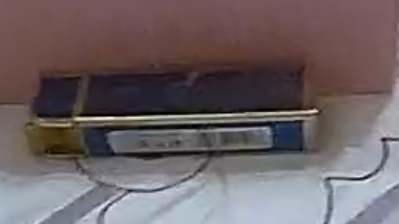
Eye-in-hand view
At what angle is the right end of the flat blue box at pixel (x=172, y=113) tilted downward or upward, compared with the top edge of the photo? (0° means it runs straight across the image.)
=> Up by 2 deg.
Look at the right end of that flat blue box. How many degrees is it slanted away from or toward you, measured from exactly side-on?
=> Toward by 8 deg.
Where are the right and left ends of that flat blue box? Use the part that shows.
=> (x=318, y=106) and (x=26, y=118)
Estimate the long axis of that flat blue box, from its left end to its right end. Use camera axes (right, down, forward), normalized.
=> [0.99, -0.04, -0.12]
